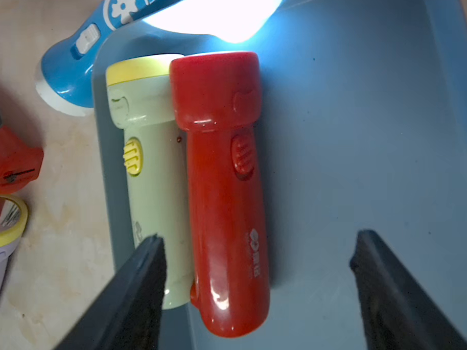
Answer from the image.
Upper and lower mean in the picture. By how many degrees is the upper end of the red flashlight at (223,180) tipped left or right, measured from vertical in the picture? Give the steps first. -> Ends: upper (212,53); lower (237,336)
Result: left by 5 degrees
